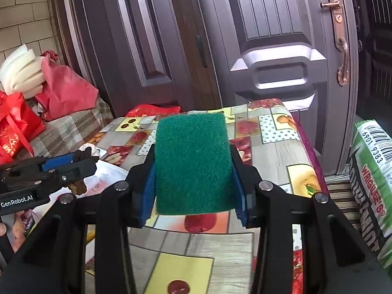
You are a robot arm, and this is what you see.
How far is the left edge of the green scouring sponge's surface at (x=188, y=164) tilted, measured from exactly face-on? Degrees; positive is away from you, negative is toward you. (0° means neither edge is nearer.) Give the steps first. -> Normal (right, down, forward): (-0.09, -0.35, -0.93)
Result: 7
